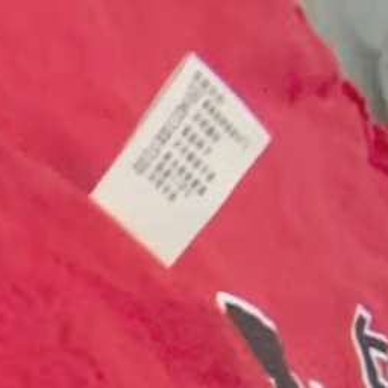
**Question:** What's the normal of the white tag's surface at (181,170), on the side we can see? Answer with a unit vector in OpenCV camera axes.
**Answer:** [0.54, 0.31, -0.78]

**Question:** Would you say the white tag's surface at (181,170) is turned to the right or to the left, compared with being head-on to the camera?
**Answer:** To the right

